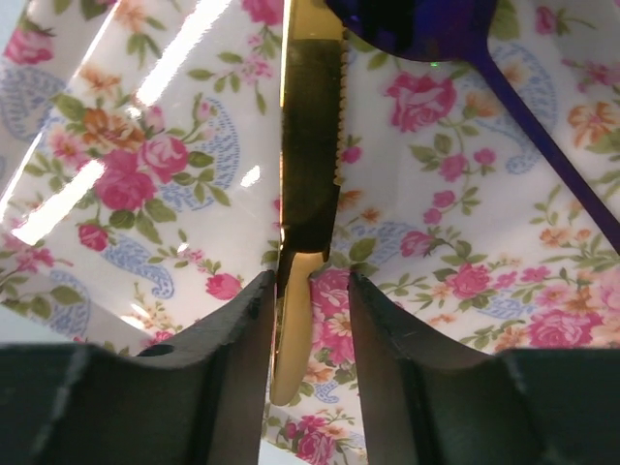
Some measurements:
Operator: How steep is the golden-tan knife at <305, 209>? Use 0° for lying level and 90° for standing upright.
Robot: 1°
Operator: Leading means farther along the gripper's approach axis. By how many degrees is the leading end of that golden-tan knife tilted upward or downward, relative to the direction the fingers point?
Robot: up by 74°
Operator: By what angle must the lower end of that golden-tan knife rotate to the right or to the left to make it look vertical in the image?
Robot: turn it right by 6°
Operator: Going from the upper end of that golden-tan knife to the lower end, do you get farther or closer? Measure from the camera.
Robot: farther
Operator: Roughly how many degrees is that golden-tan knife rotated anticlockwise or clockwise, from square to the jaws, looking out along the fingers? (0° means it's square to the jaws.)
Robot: clockwise by 6°
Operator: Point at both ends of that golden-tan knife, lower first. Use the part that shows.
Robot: <286, 405> and <325, 0>
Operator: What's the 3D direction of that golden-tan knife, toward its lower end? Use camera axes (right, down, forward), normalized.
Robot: [-0.09, 0.82, 0.57]
